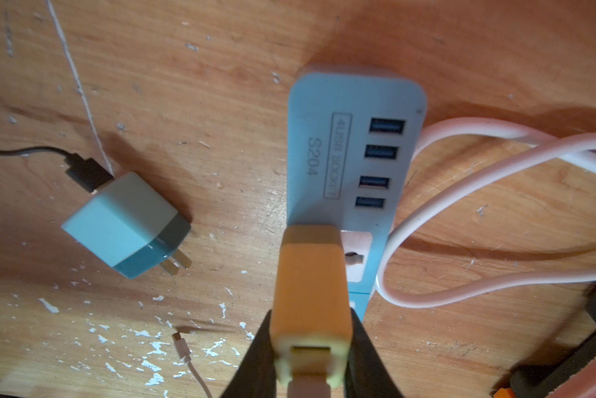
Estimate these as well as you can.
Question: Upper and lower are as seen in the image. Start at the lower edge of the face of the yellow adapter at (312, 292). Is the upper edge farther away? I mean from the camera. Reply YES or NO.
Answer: YES

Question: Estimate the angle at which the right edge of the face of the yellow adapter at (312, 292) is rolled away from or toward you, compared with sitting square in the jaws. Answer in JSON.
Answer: {"direction": "none", "degrees": 0}

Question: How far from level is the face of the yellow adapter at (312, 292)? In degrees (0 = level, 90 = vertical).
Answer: 81°.

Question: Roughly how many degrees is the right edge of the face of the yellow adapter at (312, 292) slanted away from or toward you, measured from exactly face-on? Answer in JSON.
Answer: {"direction": "none", "degrees": 0}

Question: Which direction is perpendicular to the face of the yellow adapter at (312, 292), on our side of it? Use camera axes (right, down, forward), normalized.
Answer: (-0.04, -0.74, -0.67)

